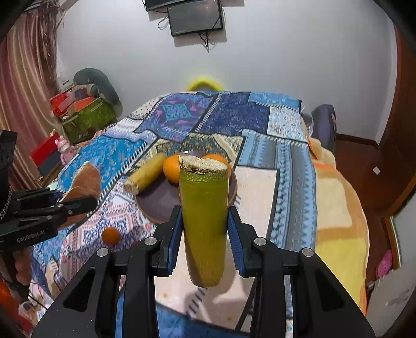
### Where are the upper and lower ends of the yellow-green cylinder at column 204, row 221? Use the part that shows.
column 202, row 154 and column 206, row 287

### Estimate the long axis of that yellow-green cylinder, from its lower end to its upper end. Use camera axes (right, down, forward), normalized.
[-0.03, -0.99, -0.14]

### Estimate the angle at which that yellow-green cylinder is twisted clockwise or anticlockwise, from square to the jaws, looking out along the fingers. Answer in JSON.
{"direction": "anticlockwise", "degrees": 2}

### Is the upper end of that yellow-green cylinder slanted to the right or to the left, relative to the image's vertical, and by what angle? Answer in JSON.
{"direction": "left", "degrees": 2}

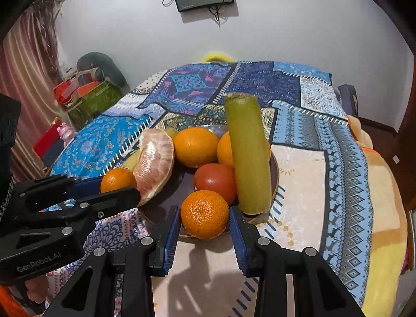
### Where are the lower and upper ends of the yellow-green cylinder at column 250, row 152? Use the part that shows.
column 257, row 214 and column 239, row 91

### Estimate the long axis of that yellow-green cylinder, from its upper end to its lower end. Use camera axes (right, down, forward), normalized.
[0.18, 0.98, 0.11]

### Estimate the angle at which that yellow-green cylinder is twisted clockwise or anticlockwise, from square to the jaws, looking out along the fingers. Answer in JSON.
{"direction": "anticlockwise", "degrees": 11}

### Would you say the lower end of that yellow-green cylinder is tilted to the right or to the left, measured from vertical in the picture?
right

